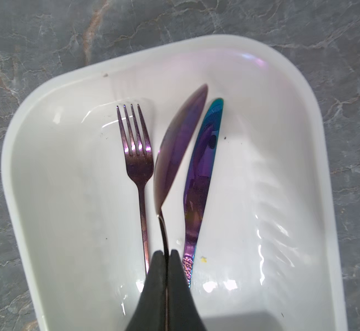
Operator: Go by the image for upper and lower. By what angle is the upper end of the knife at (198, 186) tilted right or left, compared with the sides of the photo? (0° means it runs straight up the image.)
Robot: 9° right
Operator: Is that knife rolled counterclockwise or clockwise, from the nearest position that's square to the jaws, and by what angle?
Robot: 9° clockwise
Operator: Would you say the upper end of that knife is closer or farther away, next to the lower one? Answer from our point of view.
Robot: Closer
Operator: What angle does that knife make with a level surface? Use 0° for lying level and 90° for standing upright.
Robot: 2°
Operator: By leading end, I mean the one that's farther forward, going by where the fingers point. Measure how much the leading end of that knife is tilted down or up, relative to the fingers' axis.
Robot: 72° up
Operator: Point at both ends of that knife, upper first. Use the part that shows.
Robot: (213, 97) and (182, 285)
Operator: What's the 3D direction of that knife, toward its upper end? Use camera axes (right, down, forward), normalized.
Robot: x=0.15, y=-0.97, z=-0.17
